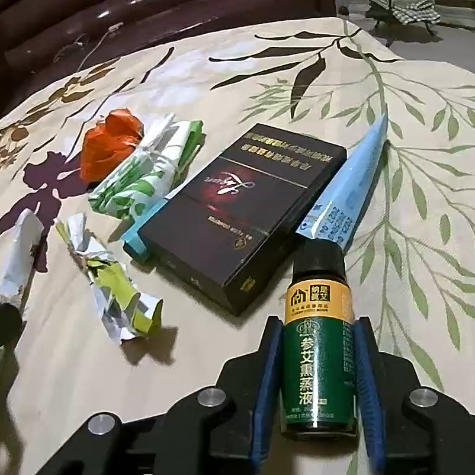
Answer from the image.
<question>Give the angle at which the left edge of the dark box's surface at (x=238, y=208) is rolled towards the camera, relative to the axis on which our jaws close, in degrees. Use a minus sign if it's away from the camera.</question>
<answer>-5</answer>
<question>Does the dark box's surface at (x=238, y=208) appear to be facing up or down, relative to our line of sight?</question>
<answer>Up.</answer>
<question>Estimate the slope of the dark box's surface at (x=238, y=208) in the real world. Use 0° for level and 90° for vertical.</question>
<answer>1°.</answer>
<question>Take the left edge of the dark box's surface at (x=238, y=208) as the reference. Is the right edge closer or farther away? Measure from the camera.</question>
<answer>Closer.</answer>
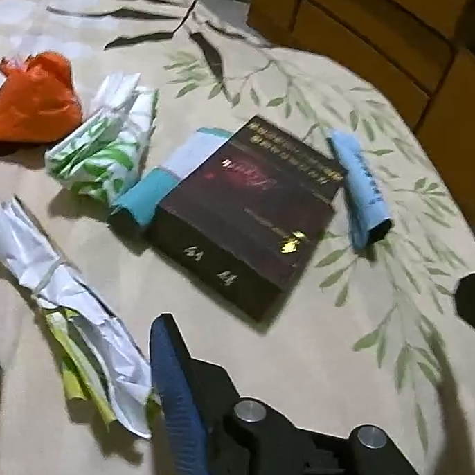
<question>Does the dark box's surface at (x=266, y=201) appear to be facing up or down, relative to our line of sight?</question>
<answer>Up.</answer>
